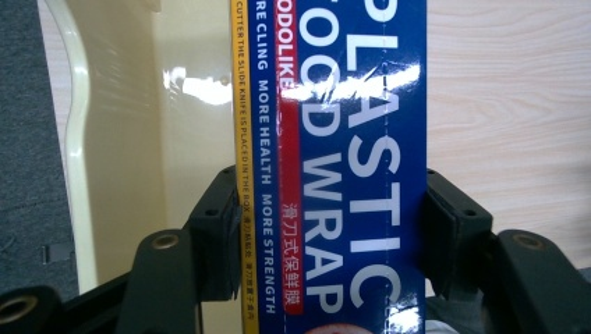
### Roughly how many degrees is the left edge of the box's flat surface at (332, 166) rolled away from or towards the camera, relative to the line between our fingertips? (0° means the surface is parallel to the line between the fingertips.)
6° towards the camera.

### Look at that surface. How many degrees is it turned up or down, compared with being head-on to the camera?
3° down.

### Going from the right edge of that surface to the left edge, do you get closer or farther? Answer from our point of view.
Closer.

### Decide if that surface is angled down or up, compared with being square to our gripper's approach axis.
Up.

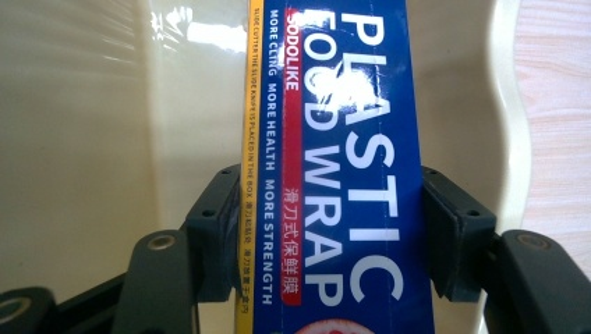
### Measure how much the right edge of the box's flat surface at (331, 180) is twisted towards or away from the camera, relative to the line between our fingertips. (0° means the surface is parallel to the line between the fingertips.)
4° away from the camera.

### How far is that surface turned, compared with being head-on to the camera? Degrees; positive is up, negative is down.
8

